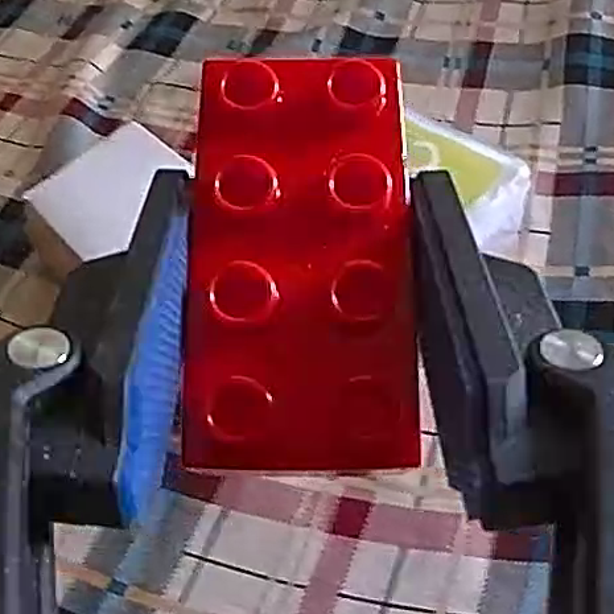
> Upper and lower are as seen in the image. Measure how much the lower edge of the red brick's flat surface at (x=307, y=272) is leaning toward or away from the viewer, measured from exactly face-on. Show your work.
Normal (right, down, forward): [0.00, -0.19, -0.98]
Result: 13 degrees toward
